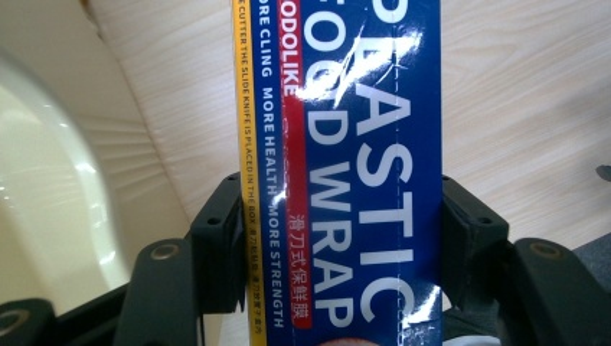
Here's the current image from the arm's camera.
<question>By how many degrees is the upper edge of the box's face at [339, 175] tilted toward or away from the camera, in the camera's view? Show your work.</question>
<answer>Normal (right, down, forward): (0.04, 0.06, -1.00)
Result: toward by 4 degrees</answer>
